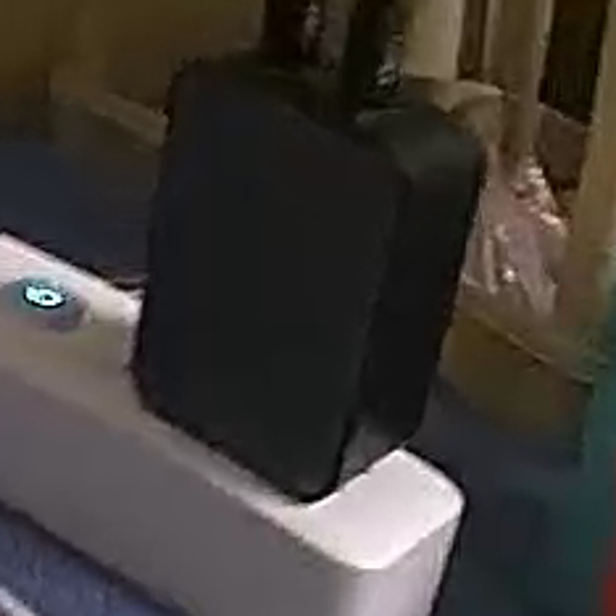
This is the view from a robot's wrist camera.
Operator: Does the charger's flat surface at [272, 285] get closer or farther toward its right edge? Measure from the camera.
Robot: closer
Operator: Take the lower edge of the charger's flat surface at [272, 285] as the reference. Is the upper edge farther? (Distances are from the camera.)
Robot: no
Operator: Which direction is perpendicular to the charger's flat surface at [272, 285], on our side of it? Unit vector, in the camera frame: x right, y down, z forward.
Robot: [-0.39, 0.29, -0.87]
